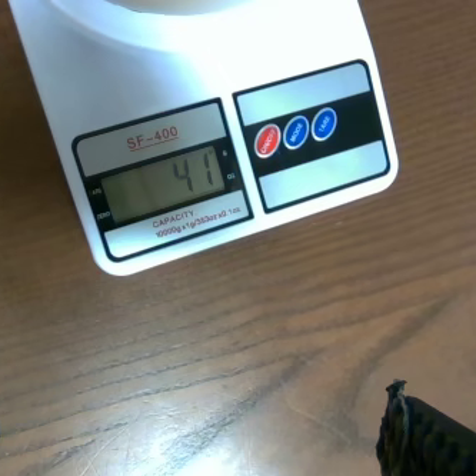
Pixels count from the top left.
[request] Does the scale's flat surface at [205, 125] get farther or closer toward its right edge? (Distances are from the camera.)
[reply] Farther
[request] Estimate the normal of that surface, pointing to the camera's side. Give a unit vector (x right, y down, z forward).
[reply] x=0.30, y=0.05, z=-0.95
